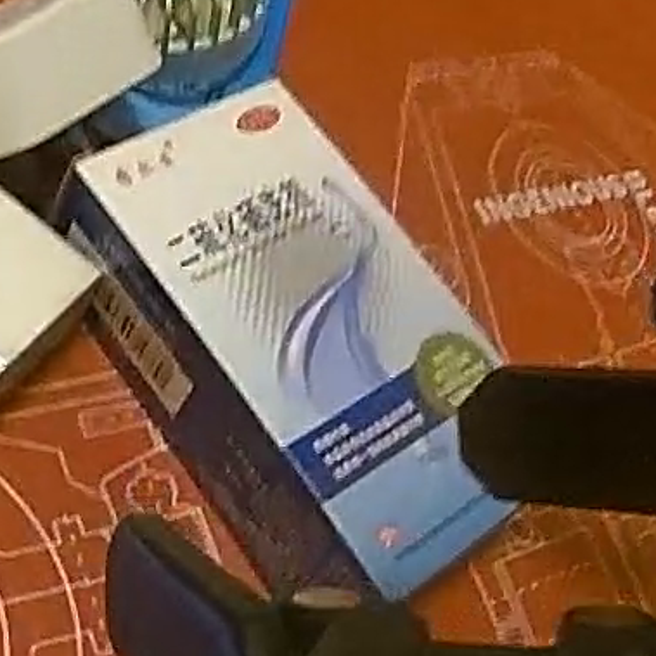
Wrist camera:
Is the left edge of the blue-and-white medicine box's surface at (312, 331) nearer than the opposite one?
Yes.
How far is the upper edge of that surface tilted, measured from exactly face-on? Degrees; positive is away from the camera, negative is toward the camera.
32
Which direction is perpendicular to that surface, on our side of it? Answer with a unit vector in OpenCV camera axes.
(0.39, -0.49, -0.78)
